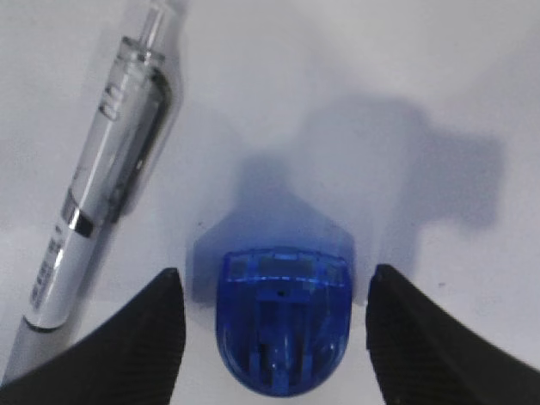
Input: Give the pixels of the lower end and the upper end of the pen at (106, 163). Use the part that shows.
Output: (40, 331) and (167, 4)
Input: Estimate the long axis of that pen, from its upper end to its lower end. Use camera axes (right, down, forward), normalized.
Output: (-0.43, 0.87, 0.25)
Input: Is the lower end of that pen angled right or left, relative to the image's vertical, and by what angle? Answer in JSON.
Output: {"direction": "left", "degrees": 21}
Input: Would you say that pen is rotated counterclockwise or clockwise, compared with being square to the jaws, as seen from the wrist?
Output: Clockwise
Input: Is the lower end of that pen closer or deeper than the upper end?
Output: Deeper
